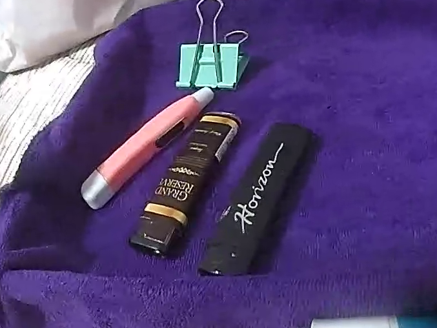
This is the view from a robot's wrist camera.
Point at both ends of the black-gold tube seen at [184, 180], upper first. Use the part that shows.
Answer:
[226, 109] and [149, 255]
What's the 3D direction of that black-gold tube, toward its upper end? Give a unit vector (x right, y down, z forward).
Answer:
(0.40, -0.74, 0.54)
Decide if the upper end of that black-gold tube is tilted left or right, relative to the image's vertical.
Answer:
right
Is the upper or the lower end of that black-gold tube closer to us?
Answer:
the lower end
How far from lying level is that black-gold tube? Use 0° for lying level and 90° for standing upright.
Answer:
1°
